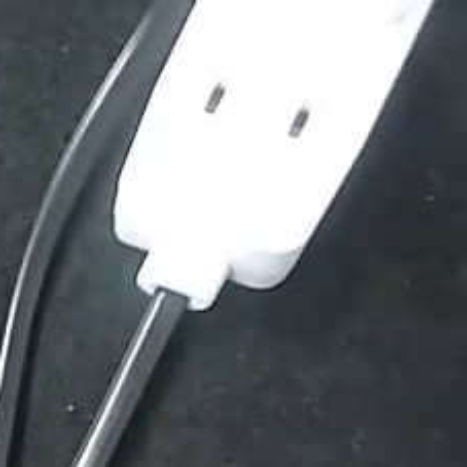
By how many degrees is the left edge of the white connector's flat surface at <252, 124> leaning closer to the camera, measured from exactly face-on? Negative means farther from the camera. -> 8
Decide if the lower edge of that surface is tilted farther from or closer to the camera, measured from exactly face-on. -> closer to the camera
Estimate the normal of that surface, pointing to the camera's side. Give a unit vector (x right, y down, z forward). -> (0.12, -0.25, -0.96)
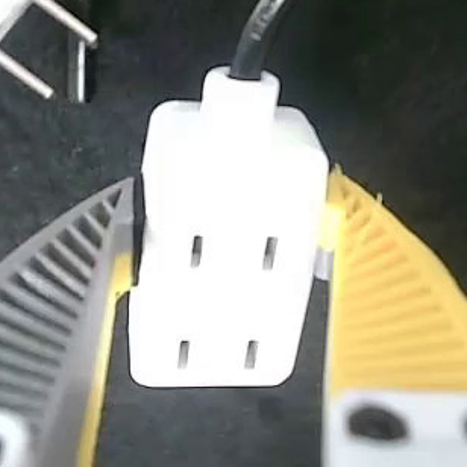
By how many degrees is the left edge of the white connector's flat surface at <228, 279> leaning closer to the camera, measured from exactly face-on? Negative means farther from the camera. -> 5
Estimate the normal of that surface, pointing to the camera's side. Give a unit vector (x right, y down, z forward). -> (0.08, 0.53, -0.84)
